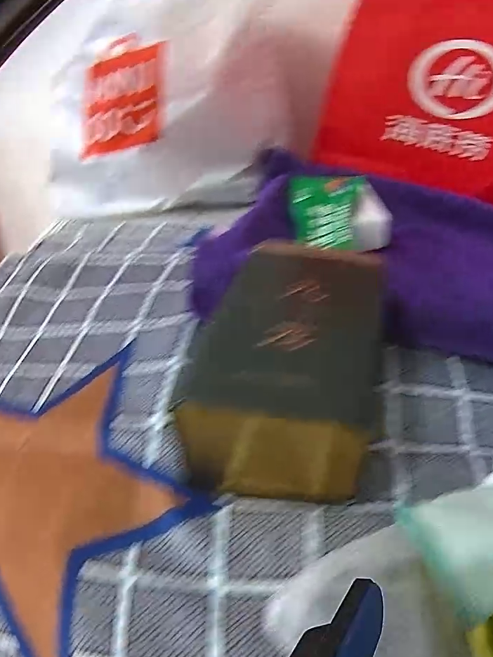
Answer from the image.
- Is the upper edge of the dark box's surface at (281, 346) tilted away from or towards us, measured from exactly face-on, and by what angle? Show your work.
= Normal (right, down, forward): x=-0.04, y=-0.77, z=-0.64
Result: 48° away
